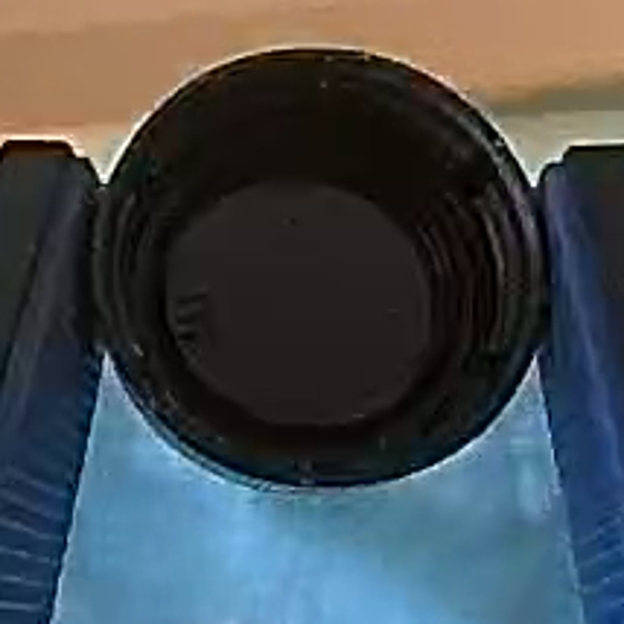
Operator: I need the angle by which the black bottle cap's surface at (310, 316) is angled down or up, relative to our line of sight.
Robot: 6 deg down
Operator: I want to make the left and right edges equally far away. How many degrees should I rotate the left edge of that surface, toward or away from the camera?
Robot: turn it 6 deg away from the camera
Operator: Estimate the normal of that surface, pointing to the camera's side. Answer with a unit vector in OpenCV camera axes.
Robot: x=0.11, y=0.11, z=-0.99
